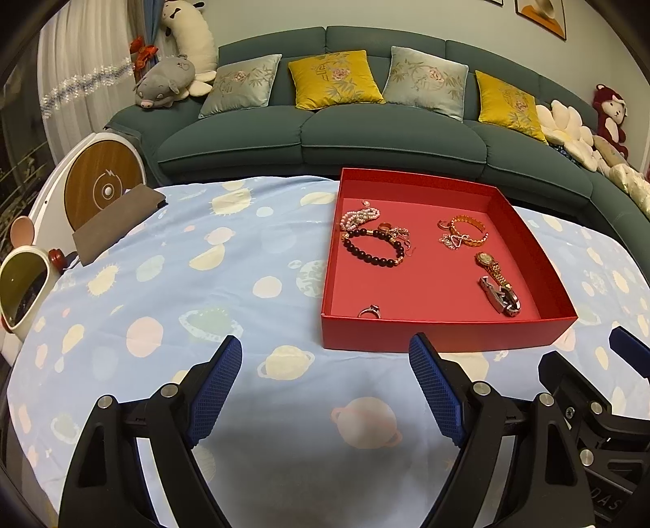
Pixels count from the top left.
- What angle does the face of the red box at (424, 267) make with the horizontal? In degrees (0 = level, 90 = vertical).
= 0°
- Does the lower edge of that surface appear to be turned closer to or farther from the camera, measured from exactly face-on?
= closer
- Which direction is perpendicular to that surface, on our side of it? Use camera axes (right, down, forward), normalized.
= (-0.03, -0.71, -0.70)
